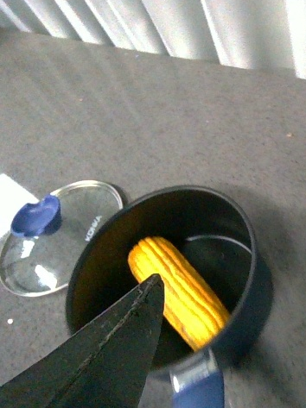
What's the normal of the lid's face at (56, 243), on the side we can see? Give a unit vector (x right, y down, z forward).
x=-0.43, y=-0.58, z=-0.69
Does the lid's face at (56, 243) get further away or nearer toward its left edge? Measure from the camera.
Further away.
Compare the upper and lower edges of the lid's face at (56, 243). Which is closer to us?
Lower.
